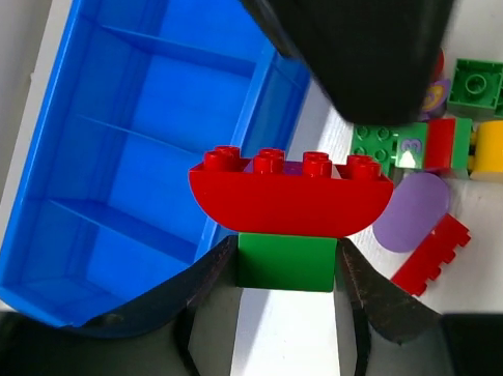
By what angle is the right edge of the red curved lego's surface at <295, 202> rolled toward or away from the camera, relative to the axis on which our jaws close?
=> away from the camera by 1 deg
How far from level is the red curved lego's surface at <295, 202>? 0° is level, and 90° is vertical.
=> 27 deg
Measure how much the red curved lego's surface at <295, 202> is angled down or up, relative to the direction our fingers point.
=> up by 35 deg
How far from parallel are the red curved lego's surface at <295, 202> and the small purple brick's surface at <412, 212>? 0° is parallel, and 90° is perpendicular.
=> 27 deg
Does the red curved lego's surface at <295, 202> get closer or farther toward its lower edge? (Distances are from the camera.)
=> farther
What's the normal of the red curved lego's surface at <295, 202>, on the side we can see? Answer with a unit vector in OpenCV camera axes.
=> (-0.10, 0.23, -0.97)
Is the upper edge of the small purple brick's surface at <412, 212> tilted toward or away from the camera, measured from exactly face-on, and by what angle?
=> 0 deg
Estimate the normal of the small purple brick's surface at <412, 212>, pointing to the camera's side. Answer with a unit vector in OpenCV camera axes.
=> (-0.45, -0.07, -0.89)
